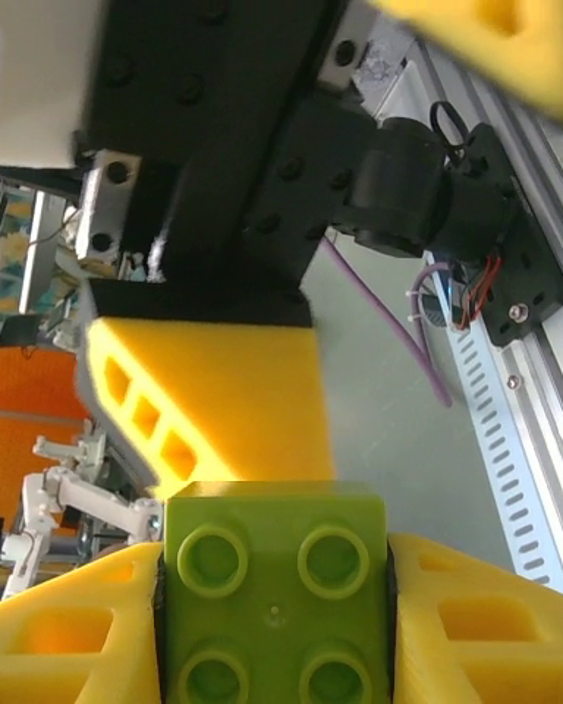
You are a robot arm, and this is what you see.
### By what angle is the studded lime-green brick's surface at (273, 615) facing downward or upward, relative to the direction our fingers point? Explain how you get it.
Normal (right, down, forward): x=-0.03, y=-0.16, z=-0.99
Fingers: x=-0.03, y=-0.43, z=0.90
Result: 34° up

